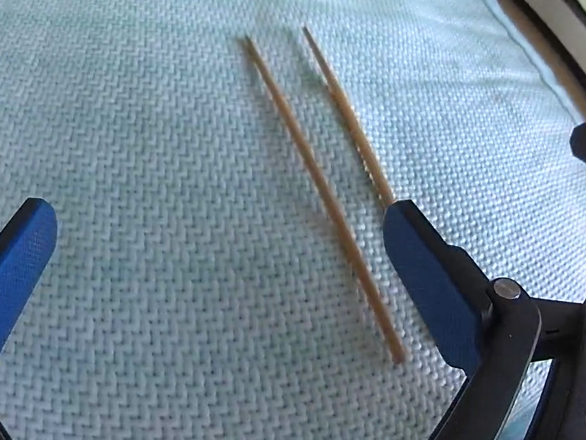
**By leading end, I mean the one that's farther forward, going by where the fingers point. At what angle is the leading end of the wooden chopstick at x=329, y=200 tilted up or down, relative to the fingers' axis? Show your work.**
Ends: upper x=247, y=37; lower x=402, y=362
Axis, lower to upper (right, down, forward): [-0.37, -0.87, 0.32]
Fingers: [-0.18, -0.56, 0.81]
Result: 33 degrees up

